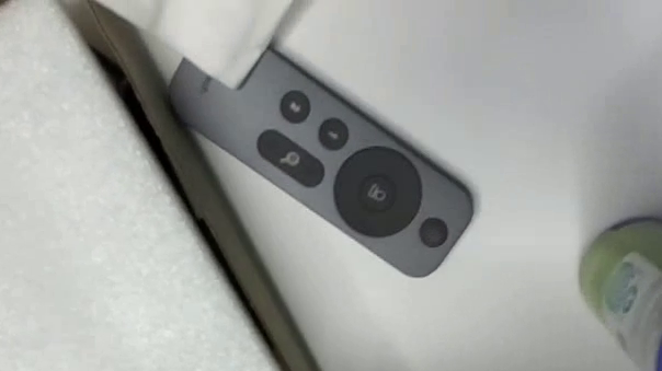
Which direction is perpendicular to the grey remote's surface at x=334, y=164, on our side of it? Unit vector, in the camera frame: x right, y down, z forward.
[-0.09, 0.09, -0.99]
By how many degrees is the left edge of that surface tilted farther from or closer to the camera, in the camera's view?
5° farther
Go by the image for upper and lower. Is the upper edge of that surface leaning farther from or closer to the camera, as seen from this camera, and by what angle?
4° closer
